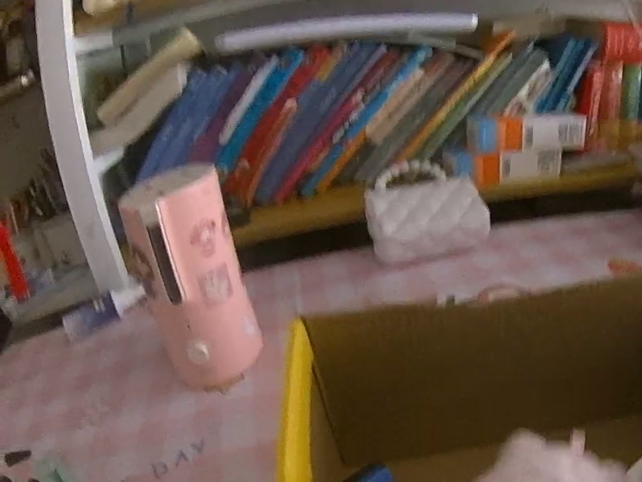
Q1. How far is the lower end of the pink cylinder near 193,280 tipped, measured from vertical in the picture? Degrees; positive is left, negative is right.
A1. -17

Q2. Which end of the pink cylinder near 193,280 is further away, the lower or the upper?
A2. Lower

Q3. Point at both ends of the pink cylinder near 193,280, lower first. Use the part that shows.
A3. 231,387 and 166,171

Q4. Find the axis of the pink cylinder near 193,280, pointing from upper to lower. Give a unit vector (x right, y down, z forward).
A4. [0.16, 0.90, 0.40]

